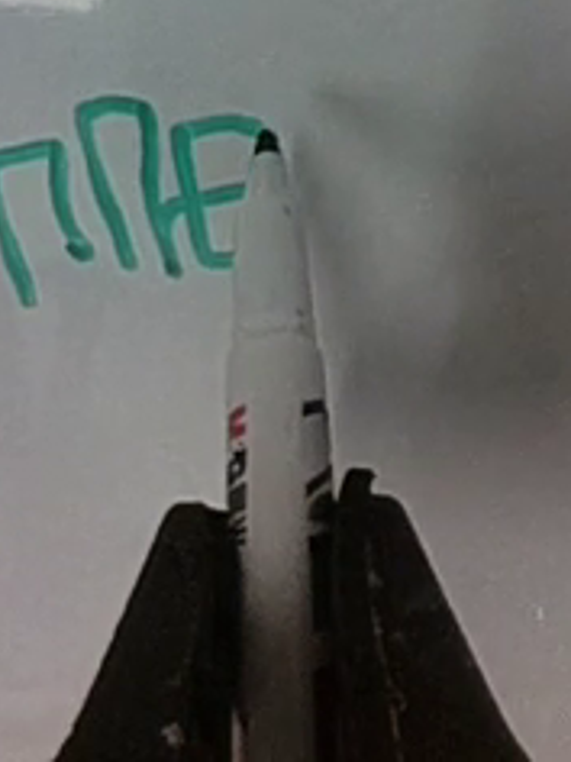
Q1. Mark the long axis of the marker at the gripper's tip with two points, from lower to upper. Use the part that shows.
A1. (285, 761) and (272, 130)

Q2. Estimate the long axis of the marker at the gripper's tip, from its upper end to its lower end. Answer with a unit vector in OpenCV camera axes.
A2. [0.02, 0.65, -0.76]

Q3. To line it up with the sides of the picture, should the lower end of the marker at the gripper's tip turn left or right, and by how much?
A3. turn it 1 degree left

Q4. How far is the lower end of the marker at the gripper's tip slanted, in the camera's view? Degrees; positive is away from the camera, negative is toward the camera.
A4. -51

